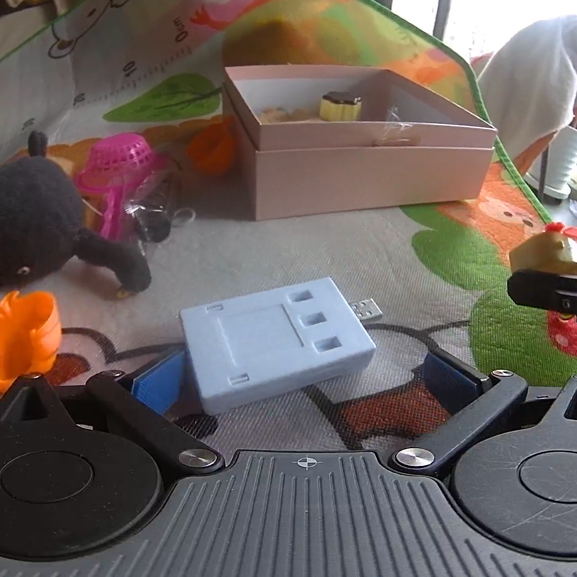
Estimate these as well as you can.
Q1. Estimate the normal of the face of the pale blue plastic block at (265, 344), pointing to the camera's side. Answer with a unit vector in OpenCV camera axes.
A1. (0.03, -0.64, -0.77)

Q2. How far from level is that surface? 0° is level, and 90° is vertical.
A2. 5 degrees

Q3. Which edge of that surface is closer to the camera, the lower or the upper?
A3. the lower edge

